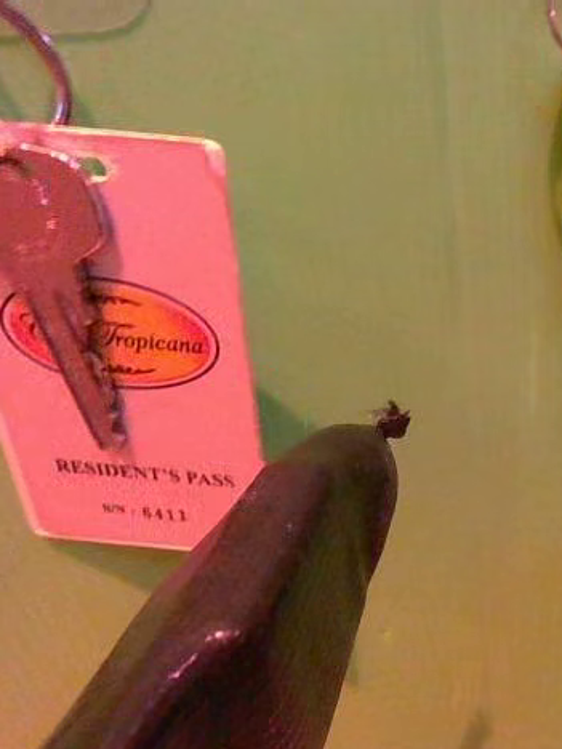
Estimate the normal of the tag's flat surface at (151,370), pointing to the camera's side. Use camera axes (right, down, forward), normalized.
[-0.27, 0.45, -0.85]

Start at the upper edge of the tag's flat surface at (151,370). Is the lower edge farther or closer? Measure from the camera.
farther

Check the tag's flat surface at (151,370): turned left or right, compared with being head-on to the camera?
left

